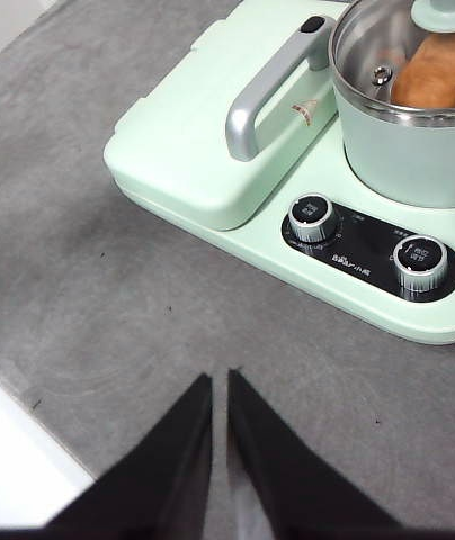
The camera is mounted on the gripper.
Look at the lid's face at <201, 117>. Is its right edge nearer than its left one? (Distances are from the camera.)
yep
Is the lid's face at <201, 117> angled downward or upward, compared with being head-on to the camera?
upward
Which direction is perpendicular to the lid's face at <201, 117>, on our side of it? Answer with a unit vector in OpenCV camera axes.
x=-0.30, y=-0.51, z=-0.80
